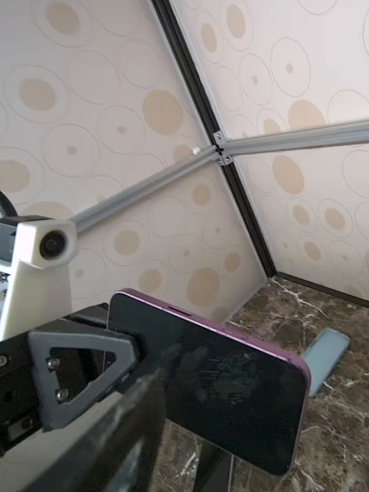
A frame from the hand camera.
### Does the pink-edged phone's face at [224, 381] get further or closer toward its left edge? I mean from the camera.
further

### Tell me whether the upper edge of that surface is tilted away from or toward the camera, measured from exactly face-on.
toward the camera

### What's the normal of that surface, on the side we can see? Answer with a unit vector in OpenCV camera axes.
(-0.63, 0.15, -0.77)

